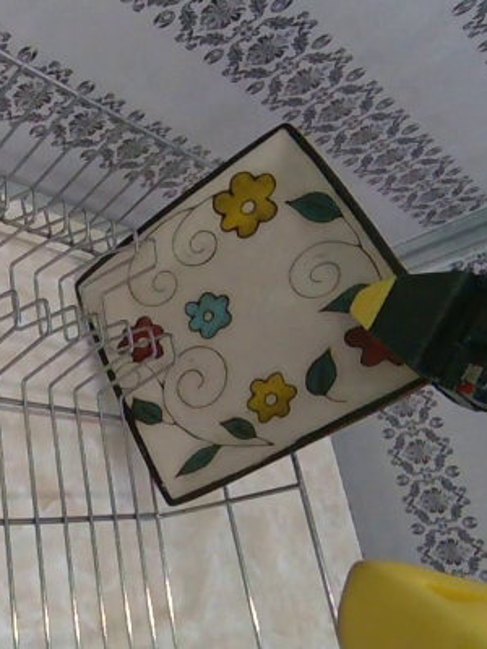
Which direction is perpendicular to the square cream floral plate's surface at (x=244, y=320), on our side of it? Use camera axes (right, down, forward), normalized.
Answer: [-0.39, -0.18, -0.90]
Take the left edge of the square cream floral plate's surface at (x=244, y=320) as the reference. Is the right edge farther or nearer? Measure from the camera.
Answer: Nearer.
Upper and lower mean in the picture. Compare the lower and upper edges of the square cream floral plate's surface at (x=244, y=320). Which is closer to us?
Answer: Lower.
